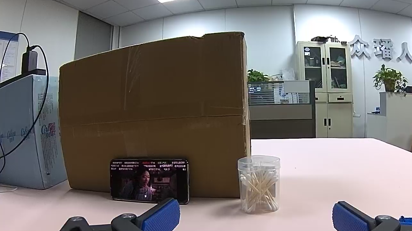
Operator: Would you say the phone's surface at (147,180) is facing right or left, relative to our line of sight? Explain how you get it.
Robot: Normal (right, down, forward): x=-0.24, y=-0.23, z=-0.94
Result: left
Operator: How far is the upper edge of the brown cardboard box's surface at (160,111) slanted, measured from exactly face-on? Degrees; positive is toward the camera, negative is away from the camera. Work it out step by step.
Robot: Normal (right, down, forward): x=-0.24, y=0.03, z=-0.97
Result: 1
